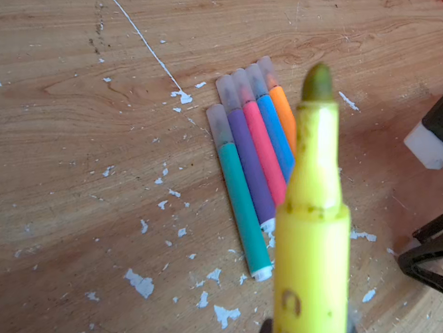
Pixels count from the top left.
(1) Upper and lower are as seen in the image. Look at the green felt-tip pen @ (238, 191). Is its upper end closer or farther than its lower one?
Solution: farther
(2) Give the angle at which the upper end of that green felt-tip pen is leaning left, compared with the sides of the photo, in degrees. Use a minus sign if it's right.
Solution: 15
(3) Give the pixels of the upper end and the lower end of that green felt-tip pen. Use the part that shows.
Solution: (215, 104) and (263, 280)
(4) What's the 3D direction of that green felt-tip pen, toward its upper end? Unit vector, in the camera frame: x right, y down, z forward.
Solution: (-0.24, -0.88, 0.42)
